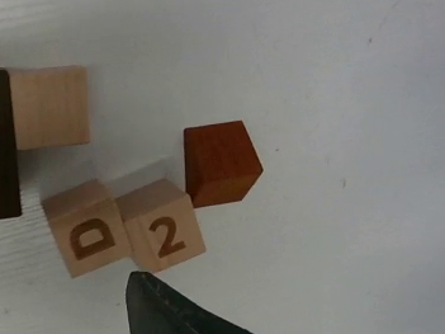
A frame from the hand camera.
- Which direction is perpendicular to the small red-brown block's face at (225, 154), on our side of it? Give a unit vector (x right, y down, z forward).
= x=0.29, y=-0.53, z=-0.80
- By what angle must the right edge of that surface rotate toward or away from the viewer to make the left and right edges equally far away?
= turn it toward the viewer by 20°
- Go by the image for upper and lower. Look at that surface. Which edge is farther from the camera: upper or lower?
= the upper edge
